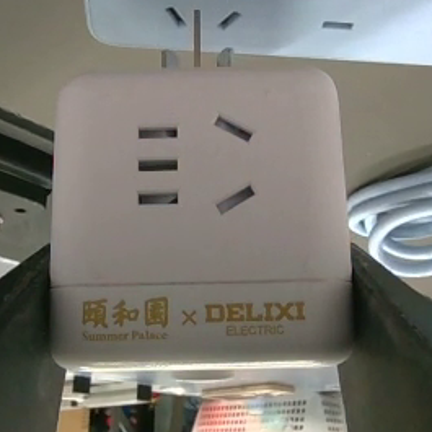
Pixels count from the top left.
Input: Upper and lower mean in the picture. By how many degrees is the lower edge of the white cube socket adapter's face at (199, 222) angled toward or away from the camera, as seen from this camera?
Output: toward the camera by 9 deg
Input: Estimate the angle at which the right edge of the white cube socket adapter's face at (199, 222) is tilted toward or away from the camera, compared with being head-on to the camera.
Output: toward the camera by 2 deg
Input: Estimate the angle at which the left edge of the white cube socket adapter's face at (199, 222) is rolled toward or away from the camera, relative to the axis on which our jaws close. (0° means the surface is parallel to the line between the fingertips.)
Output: away from the camera by 1 deg
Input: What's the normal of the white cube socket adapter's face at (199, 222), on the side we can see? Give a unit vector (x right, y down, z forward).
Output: x=-0.01, y=-0.16, z=-0.99
